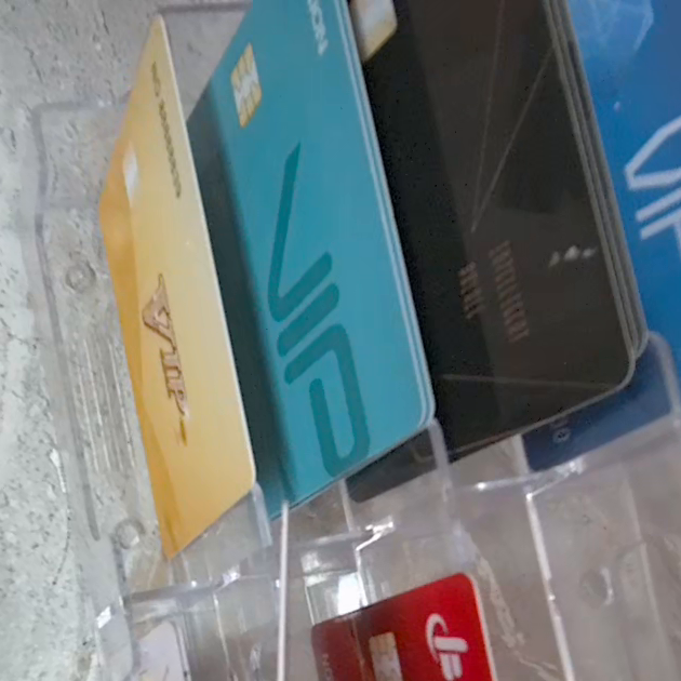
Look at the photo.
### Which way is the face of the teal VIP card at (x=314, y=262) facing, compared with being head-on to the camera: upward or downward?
up

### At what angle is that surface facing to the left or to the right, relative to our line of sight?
left by 52°

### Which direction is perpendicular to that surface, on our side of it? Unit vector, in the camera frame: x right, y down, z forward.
[-0.75, -0.11, -0.65]

